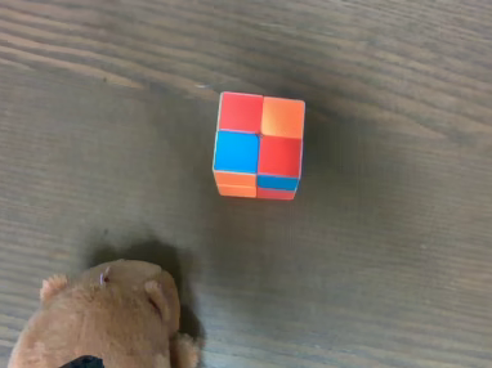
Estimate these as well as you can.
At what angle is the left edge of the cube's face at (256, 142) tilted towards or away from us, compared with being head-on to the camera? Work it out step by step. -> Normal (right, down, forward): (-0.02, -0.28, -0.96)
Result: 0 deg
